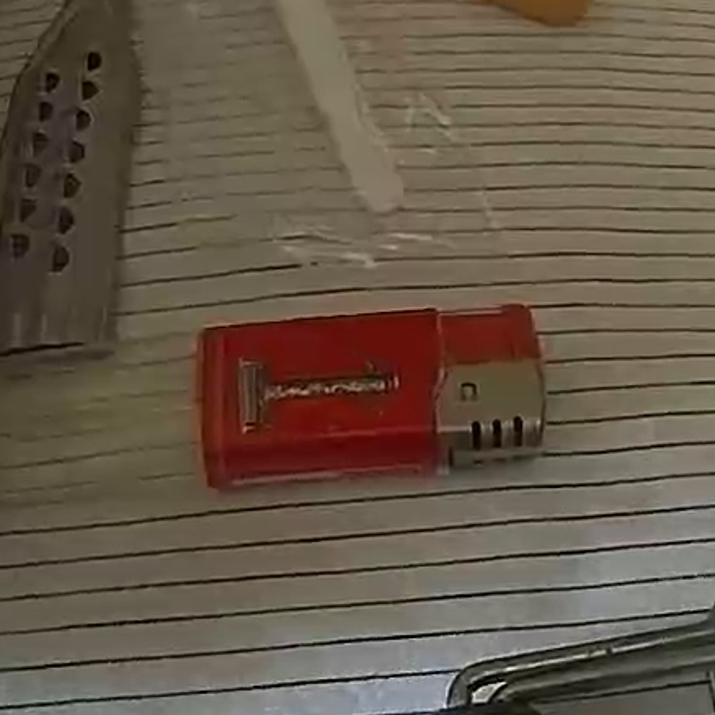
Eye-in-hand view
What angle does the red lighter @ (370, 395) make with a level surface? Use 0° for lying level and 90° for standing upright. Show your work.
Ends: right (543, 384); left (198, 410)
Axis, left to right (right, down, forward): [1.00, -0.07, 0.04]
Up: [-0.02, -0.52, -0.85]
Result: 1°.
